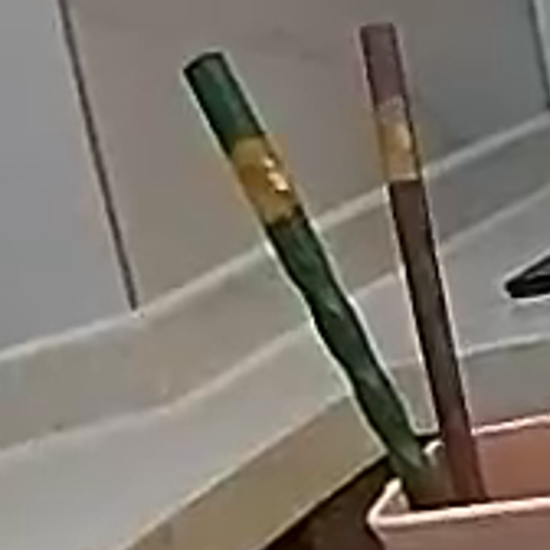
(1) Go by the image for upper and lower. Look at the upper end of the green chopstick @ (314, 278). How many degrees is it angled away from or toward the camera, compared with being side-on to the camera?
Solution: Away by 3 deg.
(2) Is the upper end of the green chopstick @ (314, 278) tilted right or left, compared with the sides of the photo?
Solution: Left.
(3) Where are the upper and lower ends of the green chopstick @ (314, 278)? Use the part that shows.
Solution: (198, 54) and (435, 503)
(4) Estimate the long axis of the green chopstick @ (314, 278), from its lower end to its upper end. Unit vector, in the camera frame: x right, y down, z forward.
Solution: (-0.48, -0.87, 0.06)
